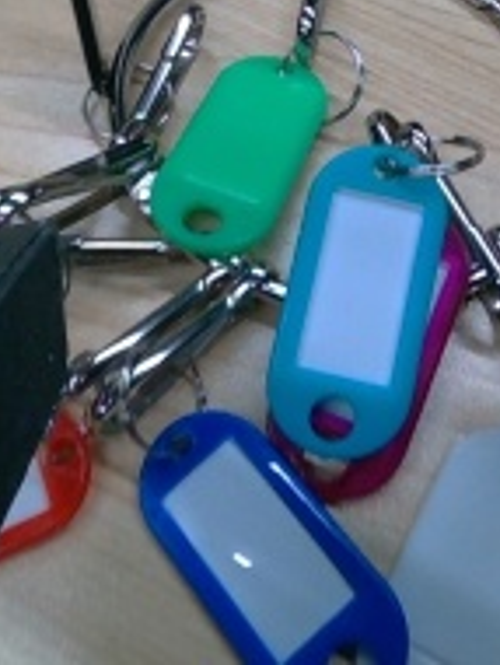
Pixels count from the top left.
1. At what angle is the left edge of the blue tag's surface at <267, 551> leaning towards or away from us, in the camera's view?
Away by 7°.
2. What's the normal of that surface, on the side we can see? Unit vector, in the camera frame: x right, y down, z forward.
[-0.14, -0.29, -0.95]
